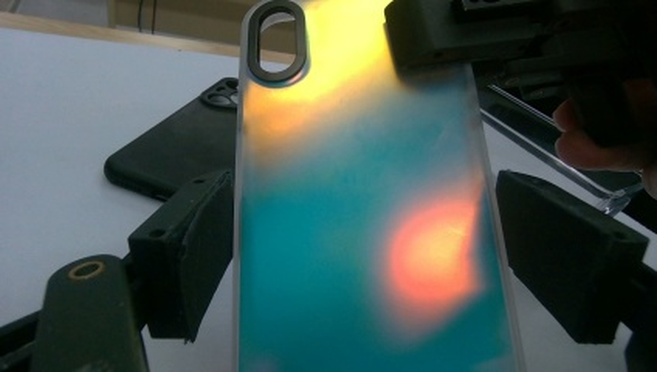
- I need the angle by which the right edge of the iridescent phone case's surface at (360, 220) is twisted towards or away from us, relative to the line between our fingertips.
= 2° towards us
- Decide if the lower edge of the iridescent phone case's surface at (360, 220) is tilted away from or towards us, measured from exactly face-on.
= towards us
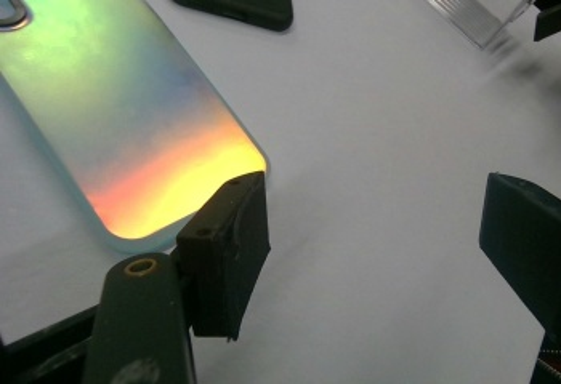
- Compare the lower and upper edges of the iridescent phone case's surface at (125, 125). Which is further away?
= the upper edge
